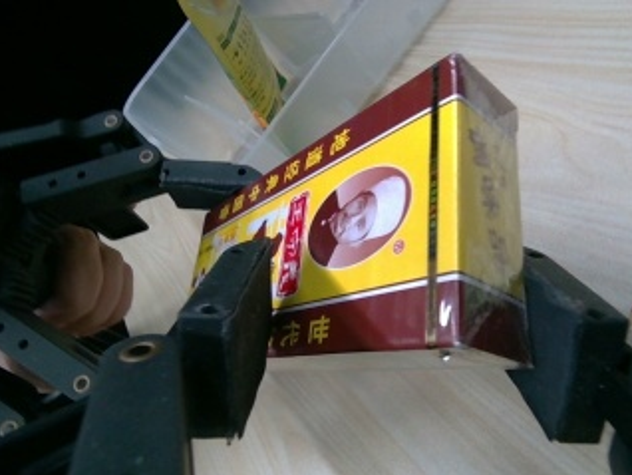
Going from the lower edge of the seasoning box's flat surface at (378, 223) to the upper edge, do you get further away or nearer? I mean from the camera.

Further away

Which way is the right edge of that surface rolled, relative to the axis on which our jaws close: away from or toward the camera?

Toward the camera

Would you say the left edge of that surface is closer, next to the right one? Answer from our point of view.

No

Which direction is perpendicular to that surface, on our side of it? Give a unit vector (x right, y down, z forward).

(-0.76, -0.28, -0.58)

